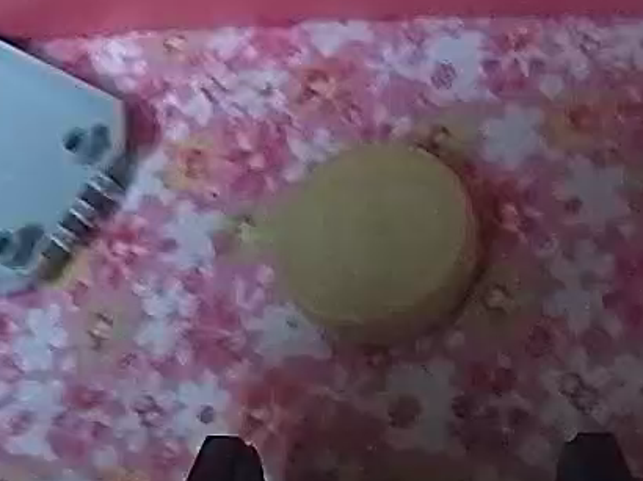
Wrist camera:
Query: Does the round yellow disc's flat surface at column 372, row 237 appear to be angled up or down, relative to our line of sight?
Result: Up
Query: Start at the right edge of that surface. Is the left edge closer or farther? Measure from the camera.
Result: Farther
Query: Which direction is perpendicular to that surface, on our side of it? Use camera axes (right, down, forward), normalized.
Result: (-0.33, -0.43, -0.84)
